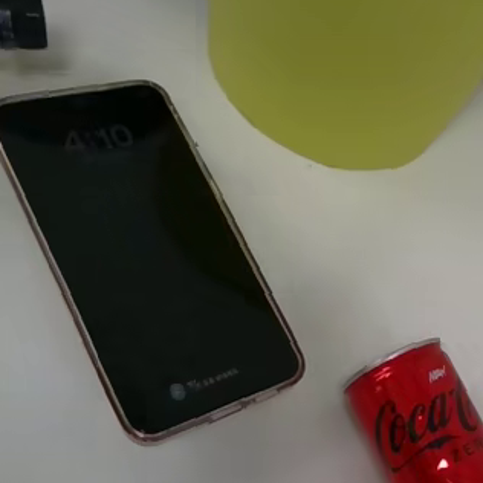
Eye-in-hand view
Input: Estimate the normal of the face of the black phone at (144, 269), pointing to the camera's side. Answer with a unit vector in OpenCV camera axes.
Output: (0.19, -0.53, -0.82)
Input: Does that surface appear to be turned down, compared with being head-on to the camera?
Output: no
